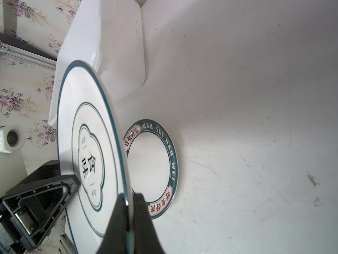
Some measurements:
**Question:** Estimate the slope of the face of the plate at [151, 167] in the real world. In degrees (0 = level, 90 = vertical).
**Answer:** 1 degree

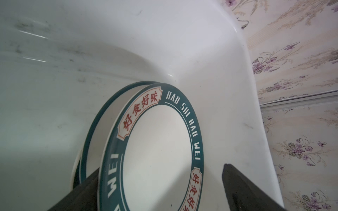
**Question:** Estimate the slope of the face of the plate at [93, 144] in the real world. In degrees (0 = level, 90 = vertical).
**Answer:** 10 degrees

